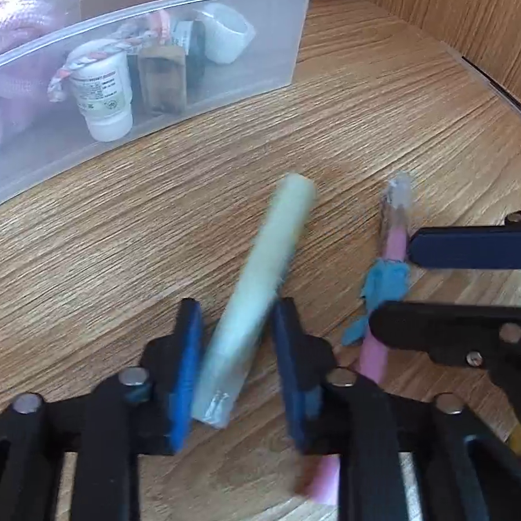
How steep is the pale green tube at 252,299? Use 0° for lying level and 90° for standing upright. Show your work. Ends: upper 300,175; lower 201,421
Axis, lower to upper (right, down, forward): (0.33, -0.82, 0.46)
Up: (0.08, -0.48, -0.88)
Result: 1°
